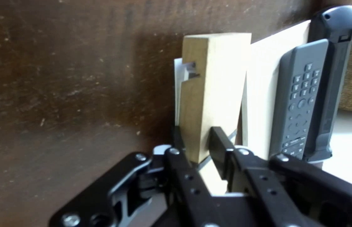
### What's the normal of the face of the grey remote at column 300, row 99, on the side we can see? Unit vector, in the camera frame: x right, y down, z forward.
[0.41, 0.41, -0.82]

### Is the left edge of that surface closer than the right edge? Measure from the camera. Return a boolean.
True

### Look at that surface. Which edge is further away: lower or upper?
The lower edge.

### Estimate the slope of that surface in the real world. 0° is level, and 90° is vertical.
15°.

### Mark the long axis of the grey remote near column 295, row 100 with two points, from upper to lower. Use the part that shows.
column 306, row 38 and column 285, row 158

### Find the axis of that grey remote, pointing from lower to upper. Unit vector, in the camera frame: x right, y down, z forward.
[-0.07, -0.89, -0.46]

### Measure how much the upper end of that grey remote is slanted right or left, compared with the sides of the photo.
Right by 10°.

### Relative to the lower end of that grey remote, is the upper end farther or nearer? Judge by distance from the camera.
Nearer.

